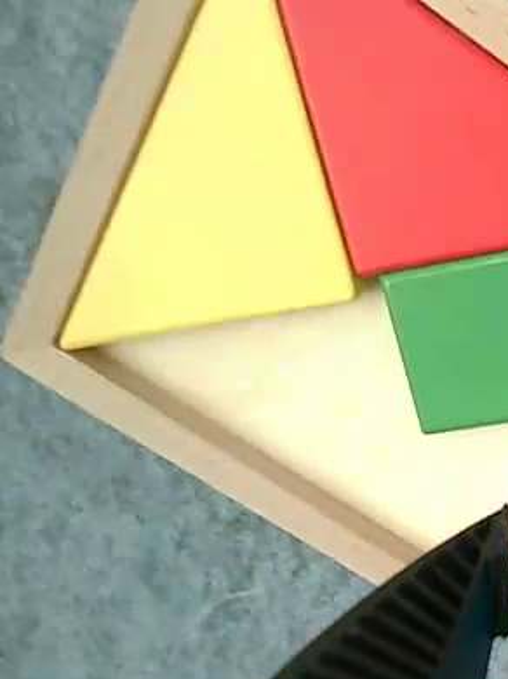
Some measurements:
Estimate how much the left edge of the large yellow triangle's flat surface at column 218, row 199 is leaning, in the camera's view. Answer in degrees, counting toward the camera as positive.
-28
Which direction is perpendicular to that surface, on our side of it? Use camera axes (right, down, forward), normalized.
[-0.43, 0.26, -0.87]
